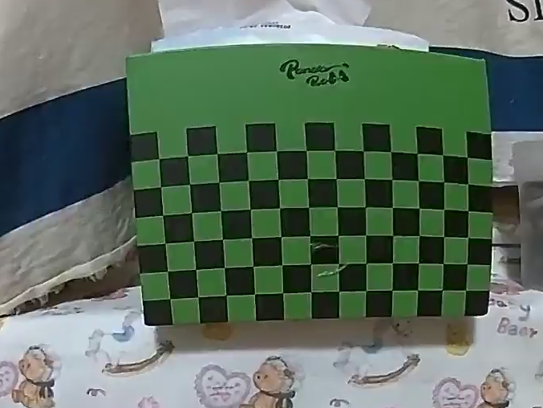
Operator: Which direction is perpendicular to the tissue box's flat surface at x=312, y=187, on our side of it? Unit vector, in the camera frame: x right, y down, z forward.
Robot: [0.06, 0.02, -1.00]
